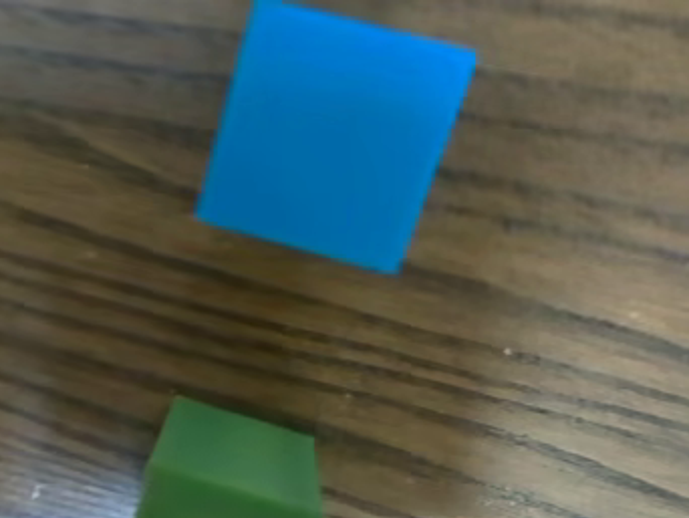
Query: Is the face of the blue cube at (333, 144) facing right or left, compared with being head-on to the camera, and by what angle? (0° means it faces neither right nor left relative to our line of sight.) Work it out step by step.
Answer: Normal (right, down, forward): (0.08, 0.12, -0.99)
Result: Right by 4 degrees.
